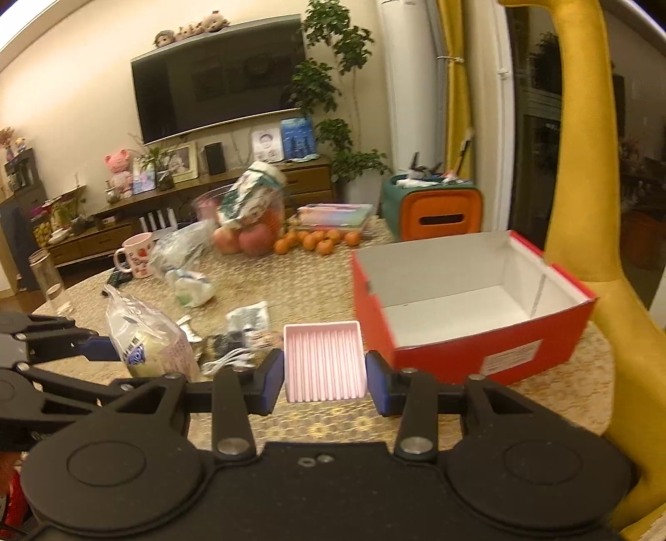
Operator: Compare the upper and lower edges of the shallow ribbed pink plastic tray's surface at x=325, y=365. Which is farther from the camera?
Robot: The upper edge
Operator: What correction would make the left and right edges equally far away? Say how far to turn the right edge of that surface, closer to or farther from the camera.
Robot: Turn it farther from the camera by 3 deg
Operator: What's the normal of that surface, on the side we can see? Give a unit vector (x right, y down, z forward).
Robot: (-0.03, -0.53, -0.85)
